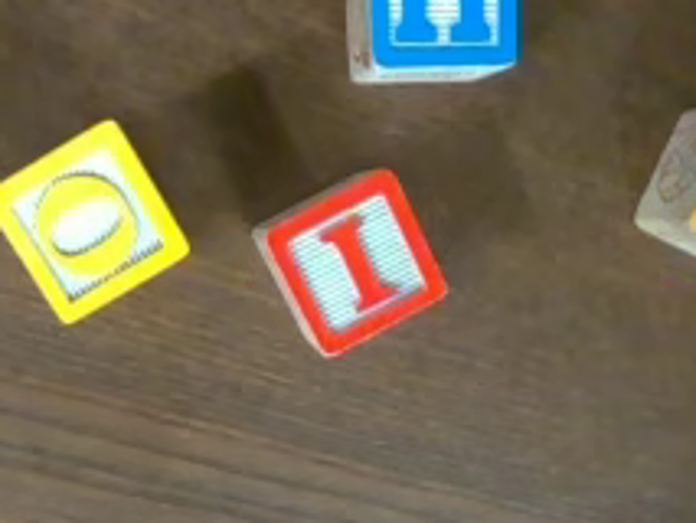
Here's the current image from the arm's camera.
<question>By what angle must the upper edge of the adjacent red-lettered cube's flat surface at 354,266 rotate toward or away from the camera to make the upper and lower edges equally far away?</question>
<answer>Turn it away from the camera by 5°</answer>
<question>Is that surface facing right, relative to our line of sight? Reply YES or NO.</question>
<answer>YES</answer>
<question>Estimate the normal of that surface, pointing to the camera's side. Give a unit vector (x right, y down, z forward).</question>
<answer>(0.16, 0.08, -0.98)</answer>
